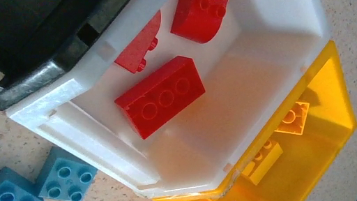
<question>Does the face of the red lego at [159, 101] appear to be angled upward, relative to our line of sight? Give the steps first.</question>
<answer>Normal (right, down, forward): x=0.47, y=0.17, z=-0.86
Result: Nope.</answer>
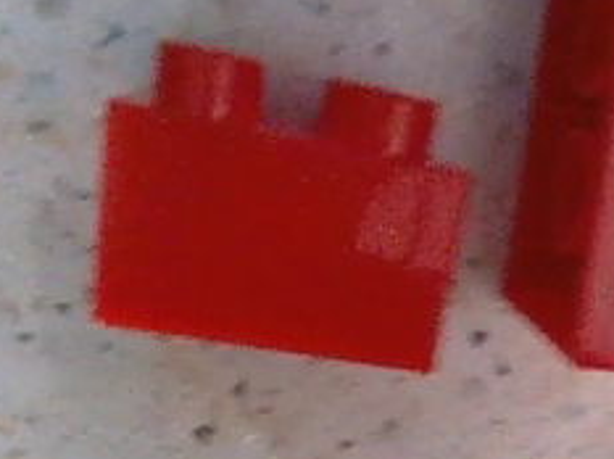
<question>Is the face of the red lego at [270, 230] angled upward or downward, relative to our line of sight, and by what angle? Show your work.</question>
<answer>Normal (right, down, forward): x=0.02, y=0.13, z=-0.99
Result: Down by 8°.</answer>
